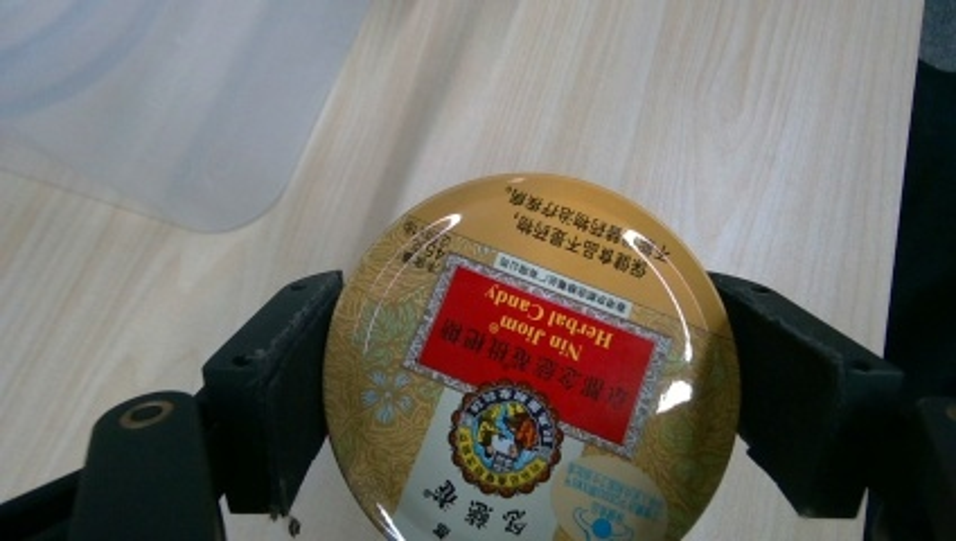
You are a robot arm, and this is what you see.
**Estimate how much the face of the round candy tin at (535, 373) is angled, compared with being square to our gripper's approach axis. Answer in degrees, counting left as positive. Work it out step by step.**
Normal (right, down, forward): x=-0.02, y=-0.11, z=-0.99
Fingers: x=0.00, y=-0.30, z=0.95
Result: 1

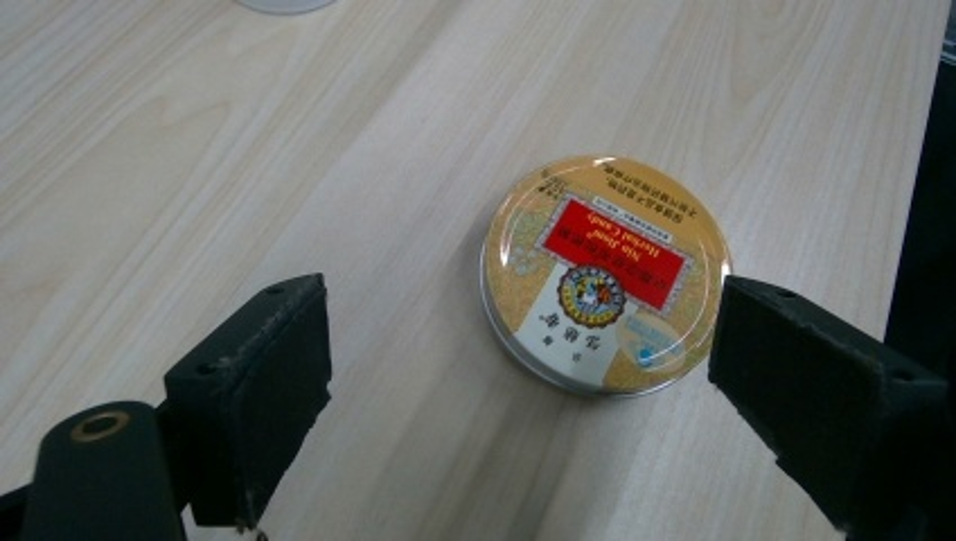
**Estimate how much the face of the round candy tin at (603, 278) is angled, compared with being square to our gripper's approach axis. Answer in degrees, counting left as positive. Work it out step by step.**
Normal (right, down, forward): x=0.05, y=-0.37, z=-0.93
Fingers: x=0.00, y=-0.30, z=0.95
Result: -4

